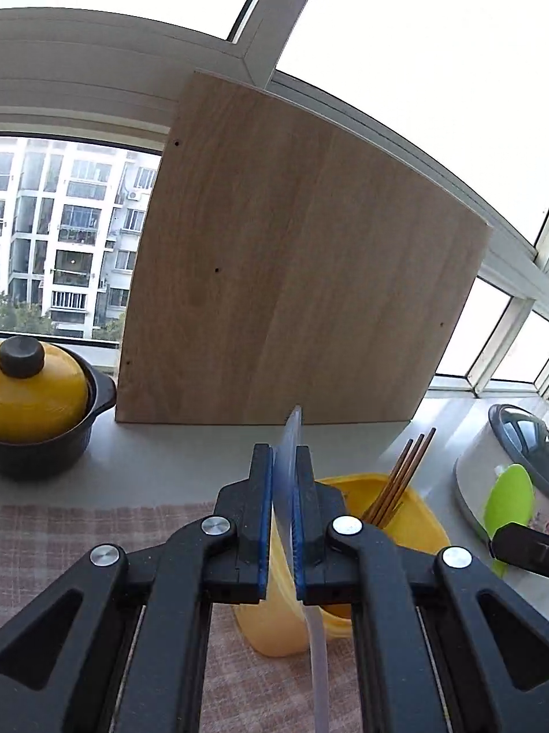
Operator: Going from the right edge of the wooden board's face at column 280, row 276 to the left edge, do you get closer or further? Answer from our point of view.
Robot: closer
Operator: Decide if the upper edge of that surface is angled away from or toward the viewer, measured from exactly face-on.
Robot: toward
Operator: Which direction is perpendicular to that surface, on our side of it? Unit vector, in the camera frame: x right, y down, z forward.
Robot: (0.41, 0.47, -0.78)
